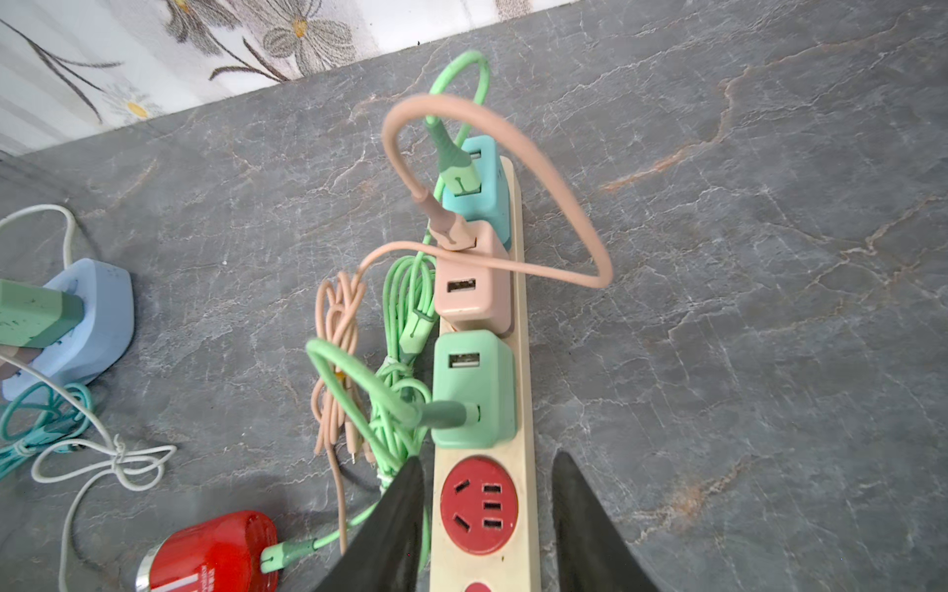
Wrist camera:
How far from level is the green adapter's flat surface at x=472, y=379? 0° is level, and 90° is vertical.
4 degrees
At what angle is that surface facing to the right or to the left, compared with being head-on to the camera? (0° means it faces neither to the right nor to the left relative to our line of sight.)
14 degrees left
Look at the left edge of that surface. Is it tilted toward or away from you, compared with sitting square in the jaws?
away
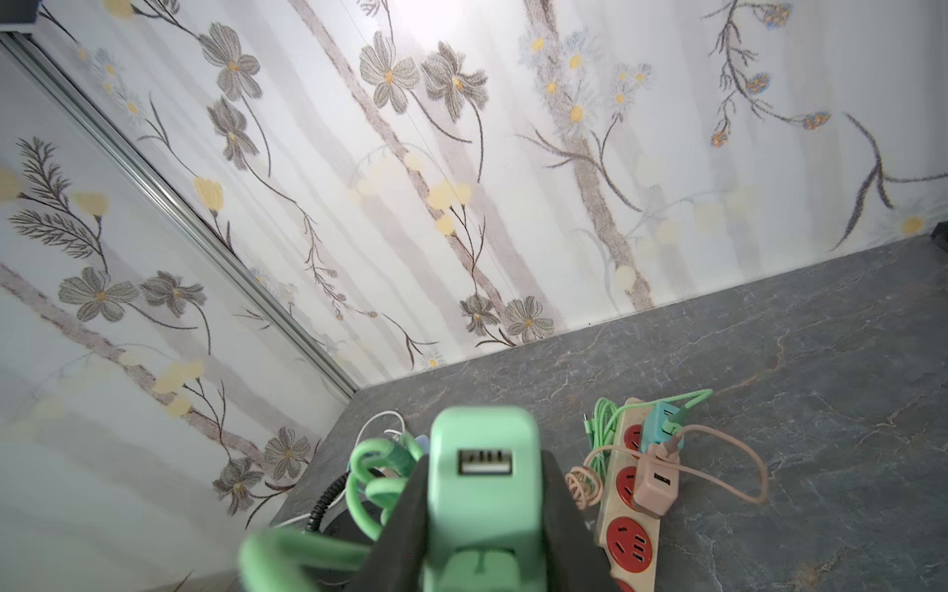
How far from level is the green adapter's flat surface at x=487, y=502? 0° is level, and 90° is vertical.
52 degrees
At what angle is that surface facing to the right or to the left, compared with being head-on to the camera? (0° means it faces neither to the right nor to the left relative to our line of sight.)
1 degree left
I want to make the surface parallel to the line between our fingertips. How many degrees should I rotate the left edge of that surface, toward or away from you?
turn it 2 degrees toward me
